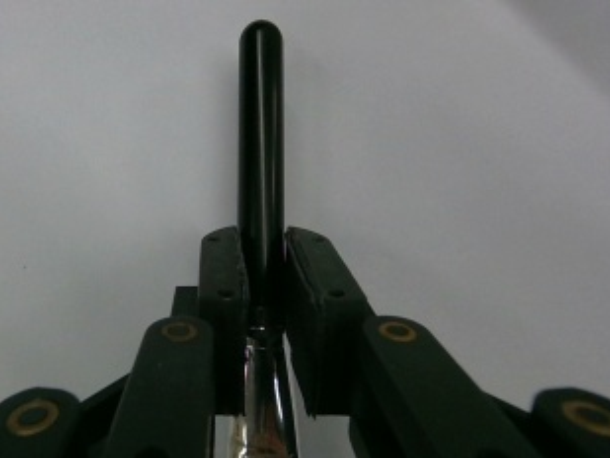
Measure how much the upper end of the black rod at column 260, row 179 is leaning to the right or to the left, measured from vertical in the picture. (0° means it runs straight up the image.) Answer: 1 deg left
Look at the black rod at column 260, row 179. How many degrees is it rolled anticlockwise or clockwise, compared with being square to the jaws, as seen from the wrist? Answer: 1 deg anticlockwise
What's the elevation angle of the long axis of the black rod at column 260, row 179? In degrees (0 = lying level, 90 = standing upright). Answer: 8 deg
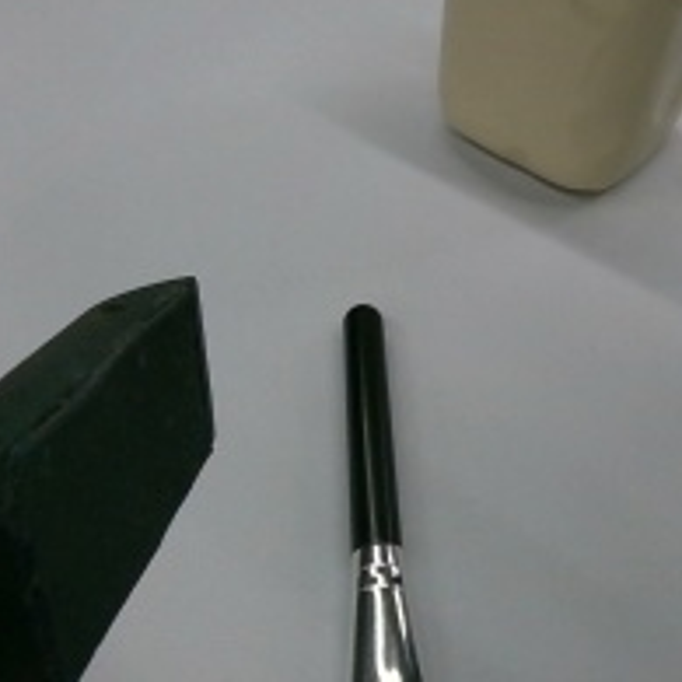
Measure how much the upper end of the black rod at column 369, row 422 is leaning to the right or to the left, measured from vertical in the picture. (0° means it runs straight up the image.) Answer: 3 deg left
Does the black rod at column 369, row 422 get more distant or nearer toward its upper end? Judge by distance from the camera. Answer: More distant
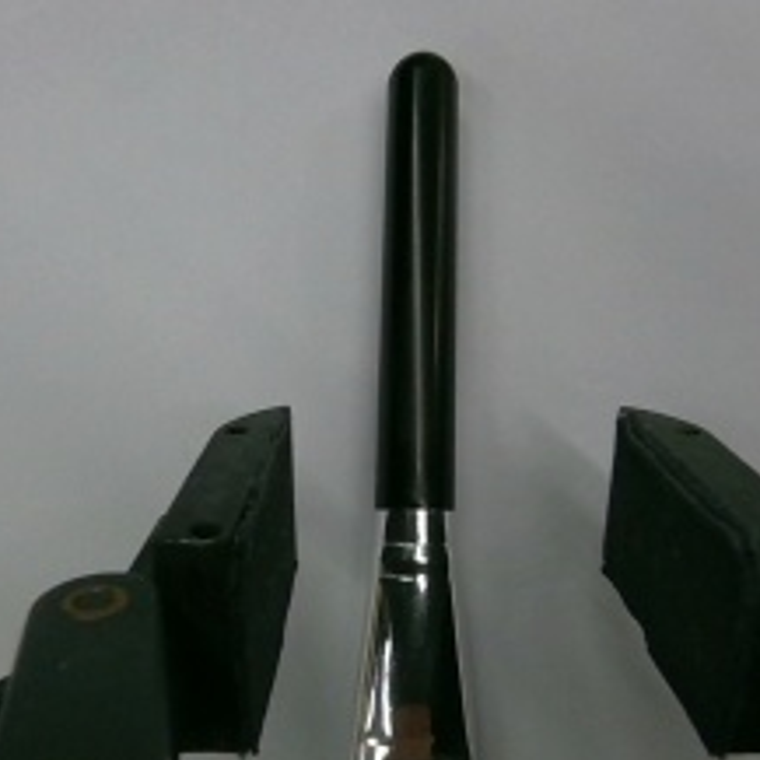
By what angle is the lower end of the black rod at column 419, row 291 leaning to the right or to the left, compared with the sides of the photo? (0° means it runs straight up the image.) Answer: 1 deg left
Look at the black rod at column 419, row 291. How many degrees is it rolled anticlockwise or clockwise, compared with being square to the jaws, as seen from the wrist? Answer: 2 deg clockwise
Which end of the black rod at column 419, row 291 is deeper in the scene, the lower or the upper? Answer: Upper
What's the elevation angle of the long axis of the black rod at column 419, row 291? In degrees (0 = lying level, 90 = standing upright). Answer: 1 deg
